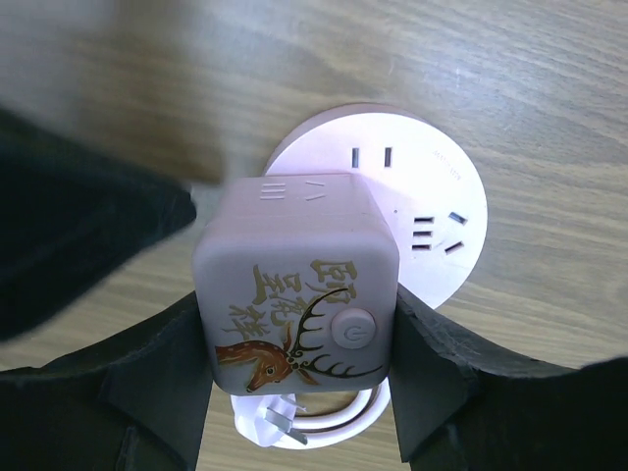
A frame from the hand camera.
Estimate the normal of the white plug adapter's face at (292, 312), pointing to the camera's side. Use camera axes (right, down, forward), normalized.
x=0.04, y=0.37, z=-0.93
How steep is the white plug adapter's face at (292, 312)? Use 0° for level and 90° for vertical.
4 degrees.
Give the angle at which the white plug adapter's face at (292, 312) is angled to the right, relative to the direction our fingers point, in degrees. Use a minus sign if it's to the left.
3
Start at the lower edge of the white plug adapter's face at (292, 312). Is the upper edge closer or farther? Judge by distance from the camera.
Closer.
